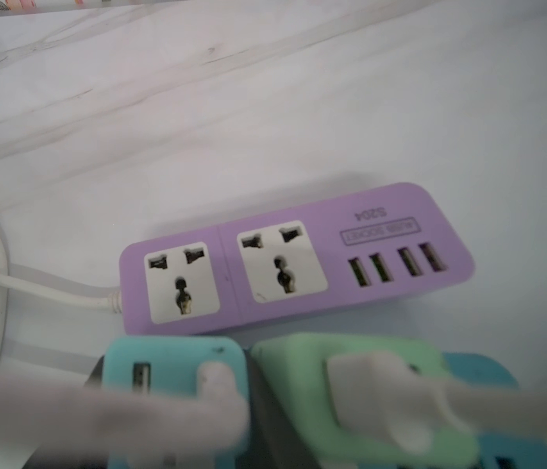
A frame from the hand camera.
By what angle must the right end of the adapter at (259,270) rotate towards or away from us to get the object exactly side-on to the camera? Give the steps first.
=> Ends: right (459,228); left (120,298)
Axis, left to right (right, down, forward): [0.93, -0.21, 0.30]
Result: turn it towards us by 18°
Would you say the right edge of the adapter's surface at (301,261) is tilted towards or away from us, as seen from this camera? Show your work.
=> Normal (right, down, forward): [0.20, -0.39, -0.90]
Result: away from us
